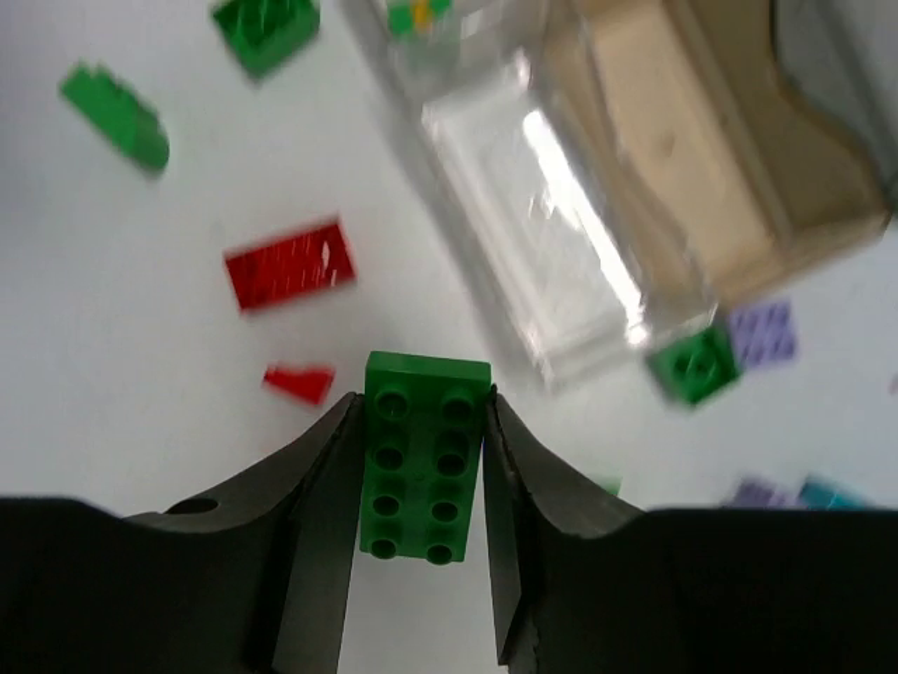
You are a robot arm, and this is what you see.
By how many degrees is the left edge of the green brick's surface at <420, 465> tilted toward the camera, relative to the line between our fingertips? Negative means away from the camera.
0
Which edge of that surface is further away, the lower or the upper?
The lower edge
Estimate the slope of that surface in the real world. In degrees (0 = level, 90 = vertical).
22 degrees
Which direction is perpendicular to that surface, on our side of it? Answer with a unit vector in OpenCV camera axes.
[-0.01, 0.42, -0.91]
